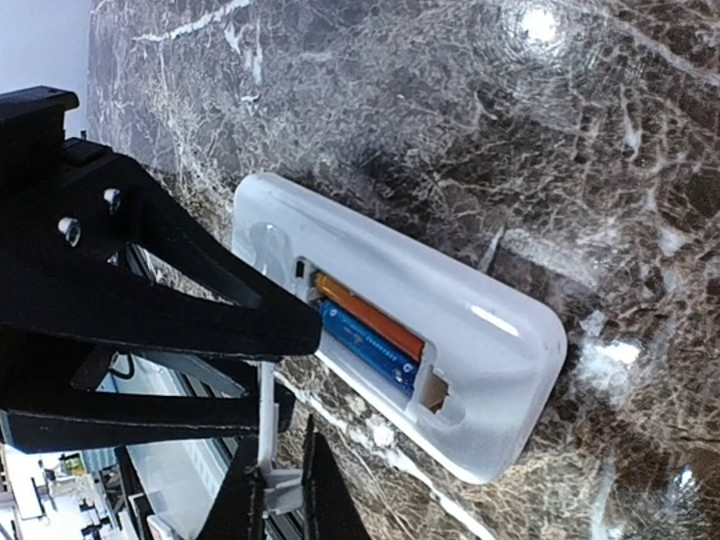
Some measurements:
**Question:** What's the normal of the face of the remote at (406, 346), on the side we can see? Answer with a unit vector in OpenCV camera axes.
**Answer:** (-0.74, 0.16, -0.66)

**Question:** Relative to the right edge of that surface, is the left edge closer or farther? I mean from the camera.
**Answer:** farther

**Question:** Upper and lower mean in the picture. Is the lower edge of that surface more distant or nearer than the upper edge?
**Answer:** more distant

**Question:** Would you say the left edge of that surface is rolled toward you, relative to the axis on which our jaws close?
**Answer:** no

